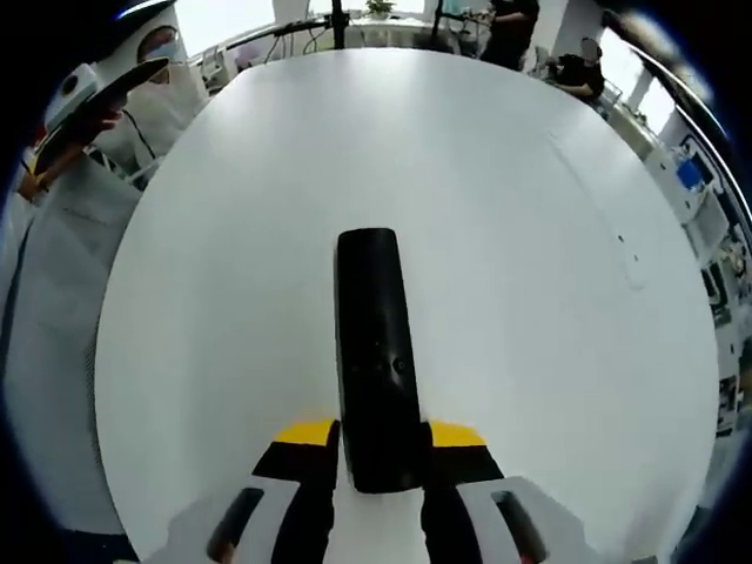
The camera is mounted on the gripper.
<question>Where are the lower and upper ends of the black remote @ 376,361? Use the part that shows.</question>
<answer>386,492 and 367,228</answer>
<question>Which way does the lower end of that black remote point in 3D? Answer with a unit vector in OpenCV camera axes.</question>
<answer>x=0.07, y=0.87, z=-0.49</answer>
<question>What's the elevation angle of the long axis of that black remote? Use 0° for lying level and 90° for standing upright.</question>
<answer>5 degrees</answer>
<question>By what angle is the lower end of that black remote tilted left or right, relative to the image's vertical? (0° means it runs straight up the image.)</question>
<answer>4 degrees right</answer>
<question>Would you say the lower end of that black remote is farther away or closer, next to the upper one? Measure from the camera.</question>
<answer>closer</answer>
